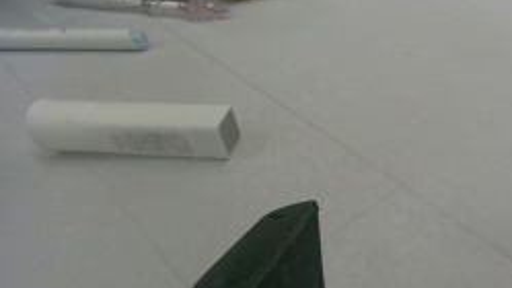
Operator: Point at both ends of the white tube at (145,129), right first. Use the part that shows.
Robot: (239,131) and (27,125)
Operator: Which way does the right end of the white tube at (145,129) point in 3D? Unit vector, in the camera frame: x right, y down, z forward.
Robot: [0.93, 0.01, -0.37]
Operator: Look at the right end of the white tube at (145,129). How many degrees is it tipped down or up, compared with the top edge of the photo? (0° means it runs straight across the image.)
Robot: 2° down
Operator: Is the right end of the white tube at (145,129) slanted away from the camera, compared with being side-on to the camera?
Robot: no
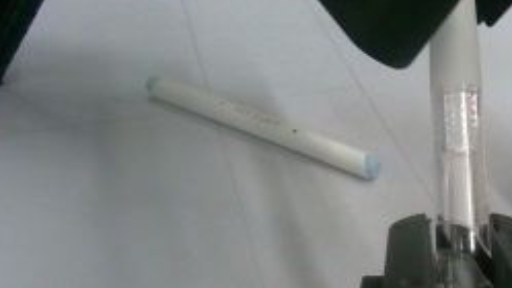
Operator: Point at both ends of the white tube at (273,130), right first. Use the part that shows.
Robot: (379,170) and (147,82)
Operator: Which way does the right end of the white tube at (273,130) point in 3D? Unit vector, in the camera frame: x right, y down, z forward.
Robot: [0.78, 0.30, -0.55]
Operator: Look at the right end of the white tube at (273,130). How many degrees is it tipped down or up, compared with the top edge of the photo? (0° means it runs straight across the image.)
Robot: 21° down
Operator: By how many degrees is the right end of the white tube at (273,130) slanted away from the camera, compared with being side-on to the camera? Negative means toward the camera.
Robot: -34
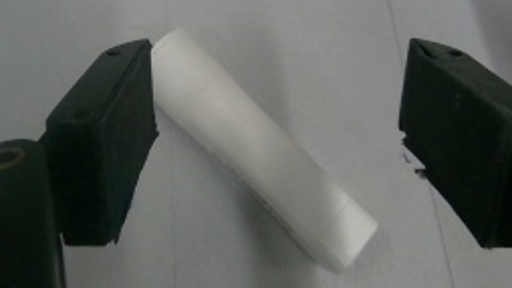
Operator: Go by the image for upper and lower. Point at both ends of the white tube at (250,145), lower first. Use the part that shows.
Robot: (358,255) and (154,46)
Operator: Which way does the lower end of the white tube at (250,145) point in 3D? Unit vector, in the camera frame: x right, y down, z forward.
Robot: [0.71, 0.71, 0.04]
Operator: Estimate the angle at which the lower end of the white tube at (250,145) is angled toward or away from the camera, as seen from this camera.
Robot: 2° away
